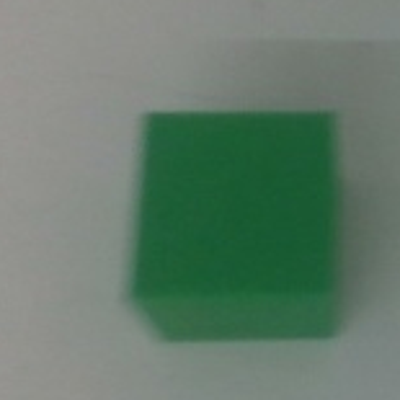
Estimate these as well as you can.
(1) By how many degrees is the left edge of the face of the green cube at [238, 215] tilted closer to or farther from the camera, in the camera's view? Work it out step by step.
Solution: Normal (right, down, forward): x=-0.14, y=-0.31, z=-0.94
Result: farther from the camera by 7 deg
